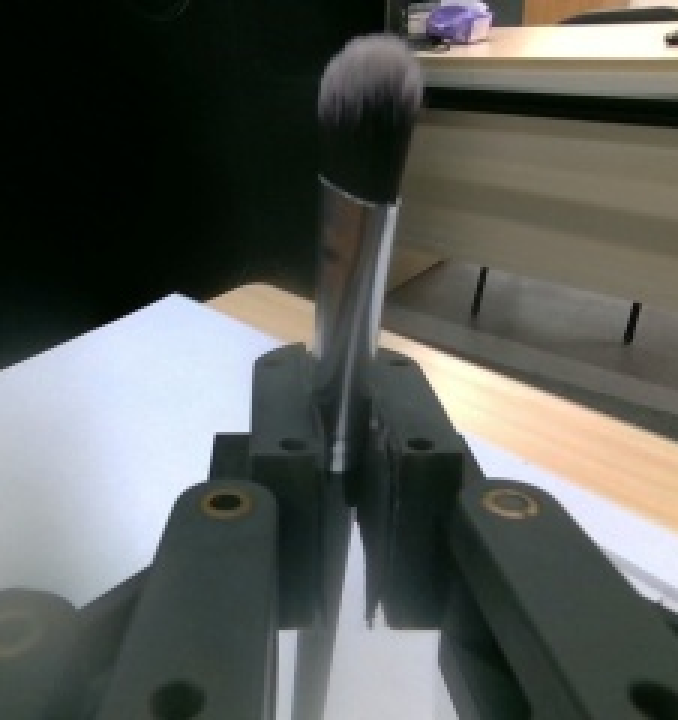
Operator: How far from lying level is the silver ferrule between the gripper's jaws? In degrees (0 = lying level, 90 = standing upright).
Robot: 81 degrees
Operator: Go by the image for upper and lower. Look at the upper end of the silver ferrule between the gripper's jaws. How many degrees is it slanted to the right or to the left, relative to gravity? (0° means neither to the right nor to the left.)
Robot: 7 degrees right
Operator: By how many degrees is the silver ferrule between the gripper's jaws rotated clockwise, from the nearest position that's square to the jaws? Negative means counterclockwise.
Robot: 1
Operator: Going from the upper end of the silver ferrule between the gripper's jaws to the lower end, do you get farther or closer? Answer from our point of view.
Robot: Farther
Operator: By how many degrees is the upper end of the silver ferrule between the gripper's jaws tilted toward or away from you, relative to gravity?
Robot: 5 degrees away
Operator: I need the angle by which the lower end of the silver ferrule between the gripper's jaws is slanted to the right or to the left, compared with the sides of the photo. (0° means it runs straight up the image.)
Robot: 4 degrees left
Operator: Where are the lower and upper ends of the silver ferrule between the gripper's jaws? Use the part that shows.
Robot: (338, 472) and (360, 179)
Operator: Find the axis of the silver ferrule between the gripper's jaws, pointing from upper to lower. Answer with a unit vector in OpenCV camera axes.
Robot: (-0.06, 0.89, 0.44)
